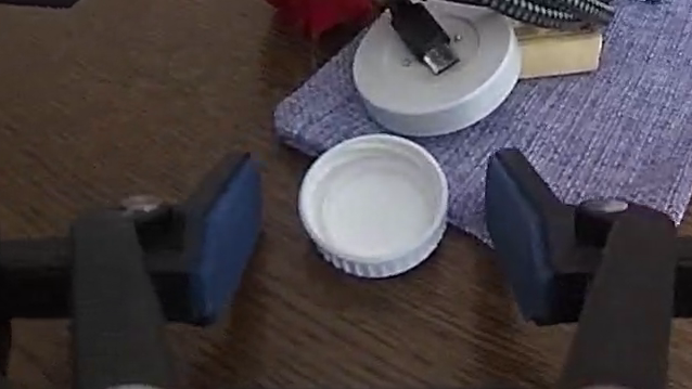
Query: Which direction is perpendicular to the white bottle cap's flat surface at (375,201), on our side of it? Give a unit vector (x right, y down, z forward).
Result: [-0.07, 0.03, -1.00]
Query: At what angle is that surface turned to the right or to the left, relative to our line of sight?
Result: to the left by 2°
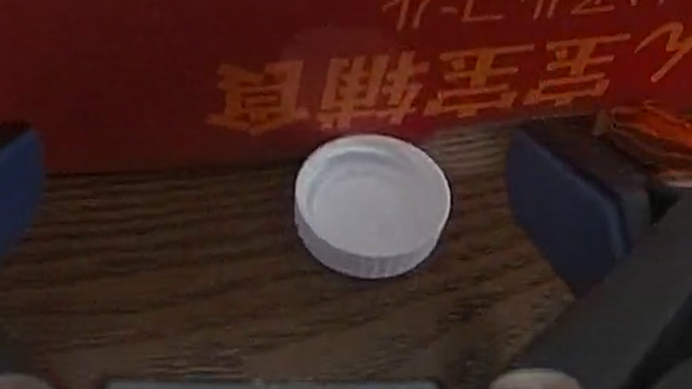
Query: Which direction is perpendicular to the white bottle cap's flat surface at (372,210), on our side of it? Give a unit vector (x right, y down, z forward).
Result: [0.10, -0.55, -0.83]
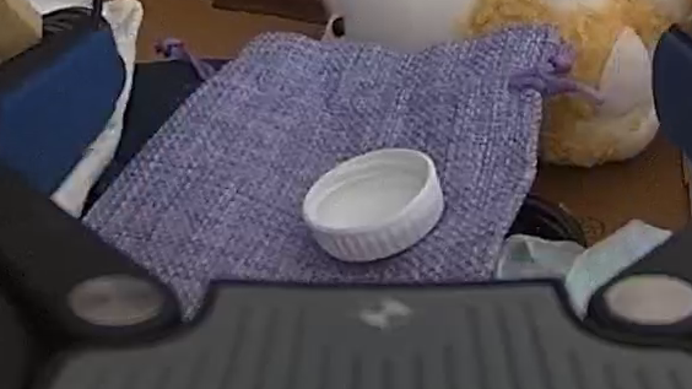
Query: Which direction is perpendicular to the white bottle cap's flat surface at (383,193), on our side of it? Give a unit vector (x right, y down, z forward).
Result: [-0.26, -0.73, -0.63]
